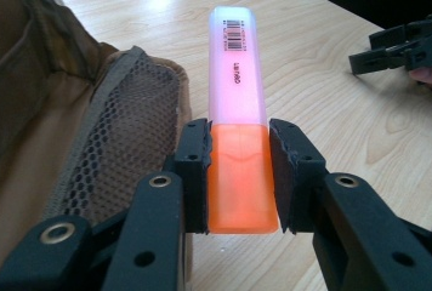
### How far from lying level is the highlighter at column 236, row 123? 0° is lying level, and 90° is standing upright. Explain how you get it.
Ends: upper column 230, row 5; lower column 242, row 234
Axis, lower to upper (right, down, forward): (-0.01, -0.89, 0.46)
Up: (0.14, -0.62, -0.77)
Result: 11°

